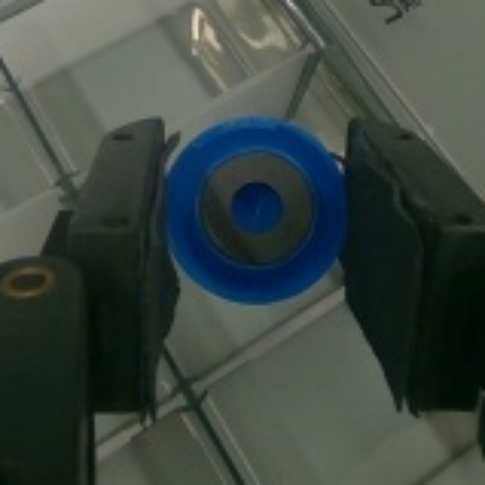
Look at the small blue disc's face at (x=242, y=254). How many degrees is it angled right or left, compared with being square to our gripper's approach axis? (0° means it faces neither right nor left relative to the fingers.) Right by 1°.
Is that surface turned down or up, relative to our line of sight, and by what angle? Down by 13°.
